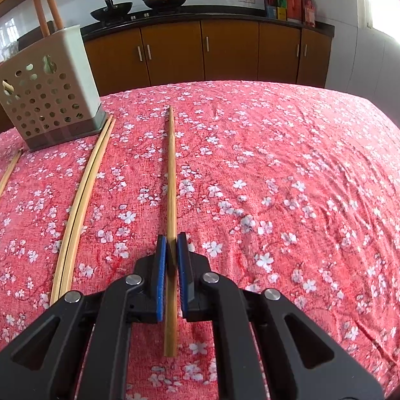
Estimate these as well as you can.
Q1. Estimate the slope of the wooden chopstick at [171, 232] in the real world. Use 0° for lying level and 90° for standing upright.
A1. 0°

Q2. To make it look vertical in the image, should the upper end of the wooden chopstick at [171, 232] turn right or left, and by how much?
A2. 0°

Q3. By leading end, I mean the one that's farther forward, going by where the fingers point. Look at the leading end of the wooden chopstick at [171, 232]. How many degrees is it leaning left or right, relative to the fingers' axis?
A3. 0°

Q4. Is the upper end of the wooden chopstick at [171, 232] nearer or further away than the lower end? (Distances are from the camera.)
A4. further away

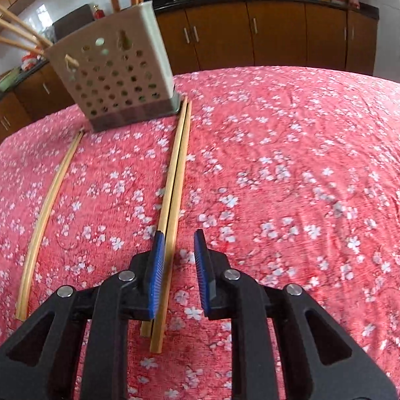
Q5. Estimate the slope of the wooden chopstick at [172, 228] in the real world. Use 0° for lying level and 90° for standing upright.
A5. 1°

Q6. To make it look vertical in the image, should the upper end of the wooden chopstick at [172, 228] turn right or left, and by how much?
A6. turn it left by 8°

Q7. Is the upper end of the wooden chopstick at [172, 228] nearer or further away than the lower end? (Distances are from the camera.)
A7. further away

